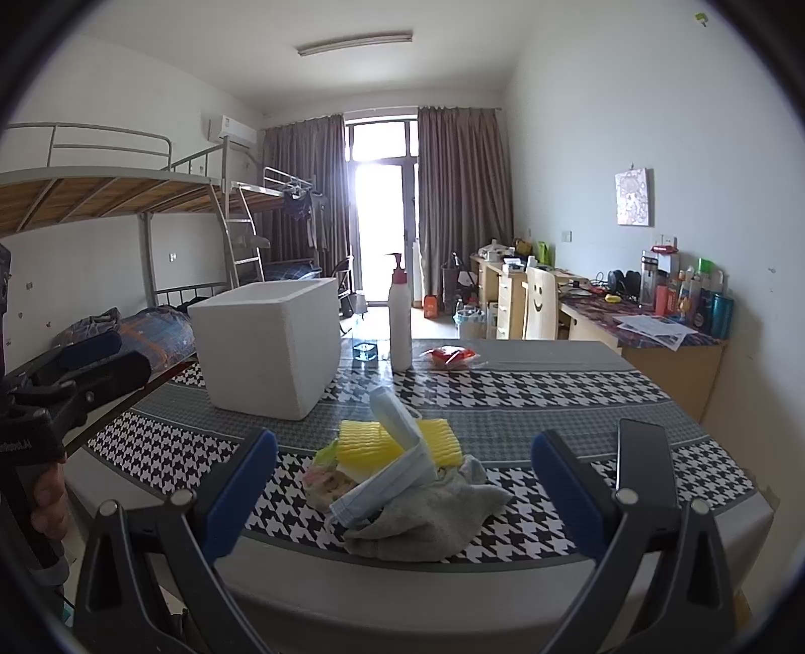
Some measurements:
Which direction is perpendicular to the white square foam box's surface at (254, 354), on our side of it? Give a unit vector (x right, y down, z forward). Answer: x=-0.14, y=0.29, z=-0.95
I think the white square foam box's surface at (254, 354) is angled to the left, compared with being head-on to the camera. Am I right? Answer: yes
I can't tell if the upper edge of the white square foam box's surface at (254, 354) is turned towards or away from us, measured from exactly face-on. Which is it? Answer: towards
